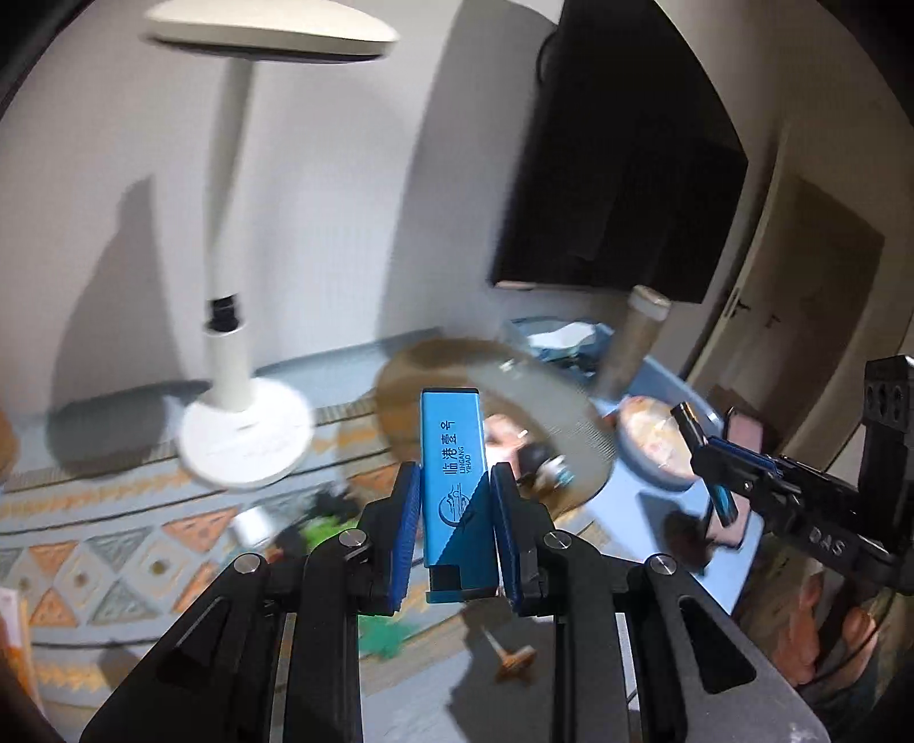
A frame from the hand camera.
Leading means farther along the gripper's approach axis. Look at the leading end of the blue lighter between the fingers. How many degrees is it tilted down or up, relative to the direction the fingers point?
40 degrees up.
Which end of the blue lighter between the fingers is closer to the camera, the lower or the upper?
Lower.
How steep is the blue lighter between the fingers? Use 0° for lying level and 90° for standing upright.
17 degrees.
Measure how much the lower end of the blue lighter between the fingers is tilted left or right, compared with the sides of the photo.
5 degrees right.
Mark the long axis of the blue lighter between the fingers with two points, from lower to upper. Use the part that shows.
column 464, row 601 and column 446, row 387
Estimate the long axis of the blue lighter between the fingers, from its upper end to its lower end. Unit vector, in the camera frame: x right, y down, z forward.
(0.08, 0.80, -0.59)
